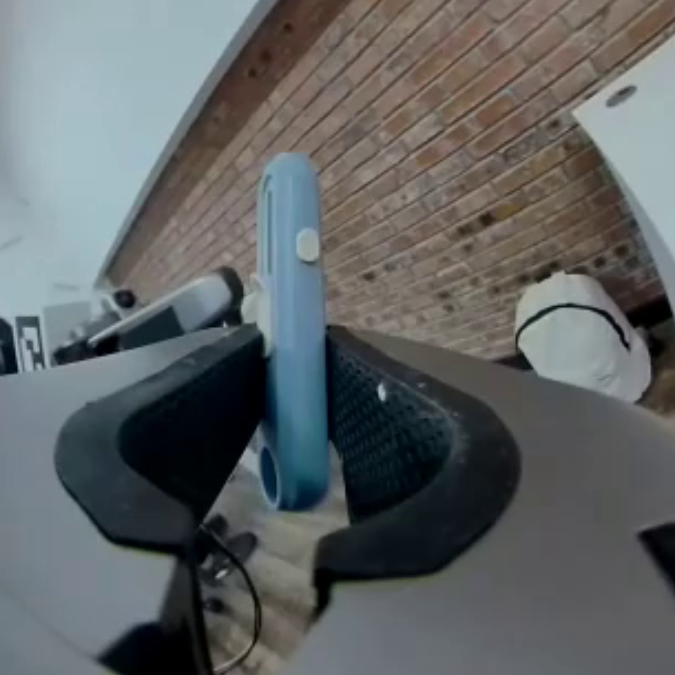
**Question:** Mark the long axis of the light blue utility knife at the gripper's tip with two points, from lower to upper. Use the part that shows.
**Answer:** (301,510) and (288,153)

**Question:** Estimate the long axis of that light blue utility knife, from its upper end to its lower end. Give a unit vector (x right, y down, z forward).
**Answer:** (0.06, 1.00, 0.04)

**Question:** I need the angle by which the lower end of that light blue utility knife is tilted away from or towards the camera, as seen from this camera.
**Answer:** 0°.

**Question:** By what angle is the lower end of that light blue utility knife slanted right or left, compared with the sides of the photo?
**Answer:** 2° right.

